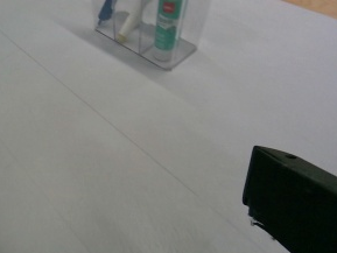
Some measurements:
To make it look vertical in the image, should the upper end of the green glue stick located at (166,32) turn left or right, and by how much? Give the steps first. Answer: Ends: upper (170,0); lower (162,61)
Result: Turn it left by 7 degrees.
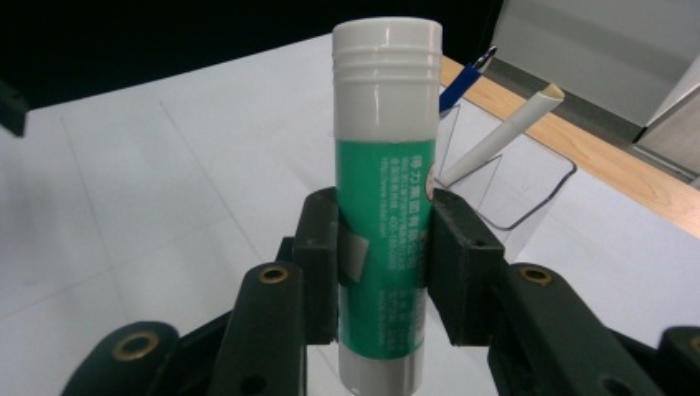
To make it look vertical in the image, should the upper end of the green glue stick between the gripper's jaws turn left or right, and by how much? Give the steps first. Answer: Ends: upper (387,18); lower (381,395)
Result: Turn it left by 1 degree.
